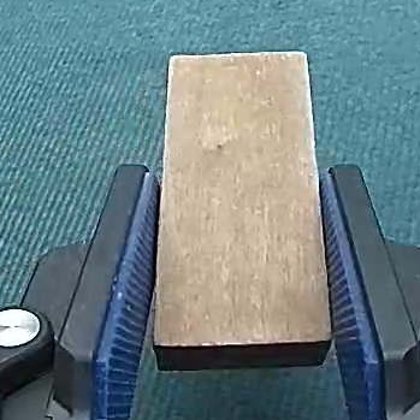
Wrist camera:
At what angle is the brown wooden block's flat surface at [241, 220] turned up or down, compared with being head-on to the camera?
26 degrees up.

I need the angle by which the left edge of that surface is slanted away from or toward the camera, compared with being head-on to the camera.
5 degrees away.

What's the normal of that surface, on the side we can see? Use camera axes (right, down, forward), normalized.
x=-0.12, y=-0.45, z=-0.89

